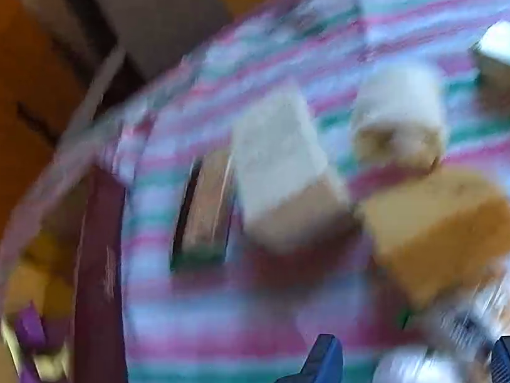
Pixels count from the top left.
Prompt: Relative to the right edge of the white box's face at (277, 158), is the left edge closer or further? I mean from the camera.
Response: Further

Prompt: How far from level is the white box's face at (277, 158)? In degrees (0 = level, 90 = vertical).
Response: 1°

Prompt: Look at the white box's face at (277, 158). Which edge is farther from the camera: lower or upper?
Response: The upper edge

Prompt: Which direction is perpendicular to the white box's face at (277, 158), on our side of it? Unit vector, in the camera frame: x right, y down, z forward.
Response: (-0.57, -0.52, -0.64)

